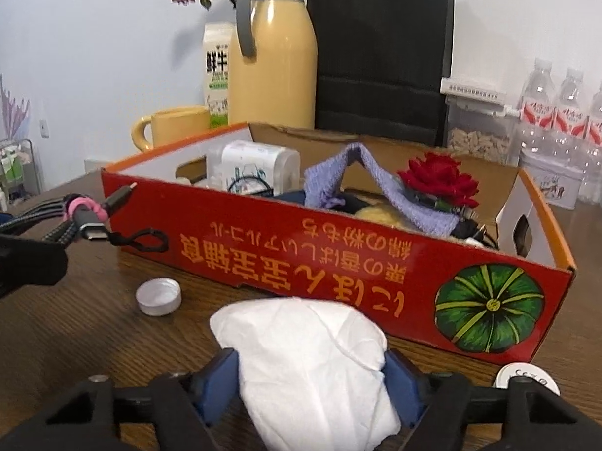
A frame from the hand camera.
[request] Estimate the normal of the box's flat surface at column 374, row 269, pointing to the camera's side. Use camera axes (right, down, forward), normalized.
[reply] (-0.42, 0.41, -0.81)
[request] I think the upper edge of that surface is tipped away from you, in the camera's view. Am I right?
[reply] no
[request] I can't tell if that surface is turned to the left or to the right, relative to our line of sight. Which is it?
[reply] to the left
